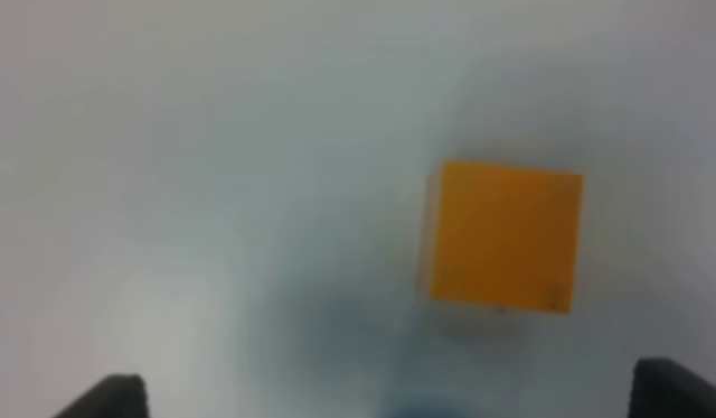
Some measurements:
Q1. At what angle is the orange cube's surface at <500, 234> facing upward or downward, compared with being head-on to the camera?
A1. up by 3°

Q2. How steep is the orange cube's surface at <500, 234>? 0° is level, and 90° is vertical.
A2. 1°

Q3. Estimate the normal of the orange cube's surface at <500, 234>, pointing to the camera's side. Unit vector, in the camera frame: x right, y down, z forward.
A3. x=0.03, y=-0.10, z=-0.99

